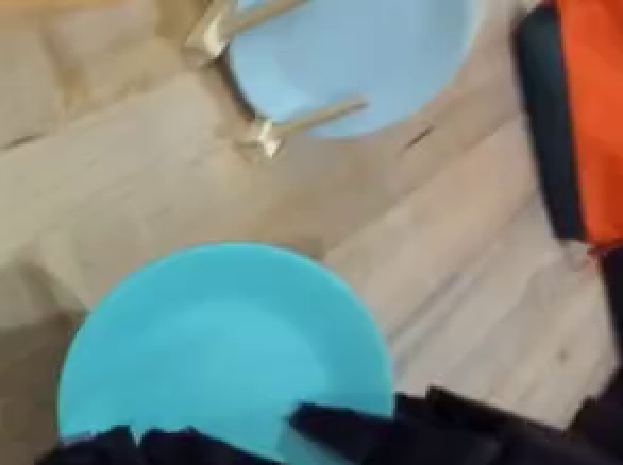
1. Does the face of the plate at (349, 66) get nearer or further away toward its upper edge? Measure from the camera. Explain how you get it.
Normal (right, down, forward): x=-0.15, y=0.58, z=-0.80
Result: Nearer
